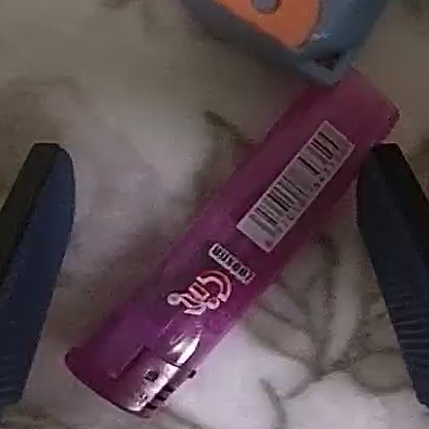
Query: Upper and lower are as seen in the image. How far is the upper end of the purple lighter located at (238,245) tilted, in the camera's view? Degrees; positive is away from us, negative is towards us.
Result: 4
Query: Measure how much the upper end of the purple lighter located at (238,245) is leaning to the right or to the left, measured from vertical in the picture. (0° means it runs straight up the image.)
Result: Right by 40 degrees.
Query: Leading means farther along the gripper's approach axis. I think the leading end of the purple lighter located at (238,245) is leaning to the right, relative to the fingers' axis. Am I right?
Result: Yes.
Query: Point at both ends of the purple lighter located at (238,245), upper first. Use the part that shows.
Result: (367,81) and (101,400)
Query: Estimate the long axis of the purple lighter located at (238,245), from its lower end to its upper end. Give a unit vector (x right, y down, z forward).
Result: x=0.63, y=-0.77, z=0.07
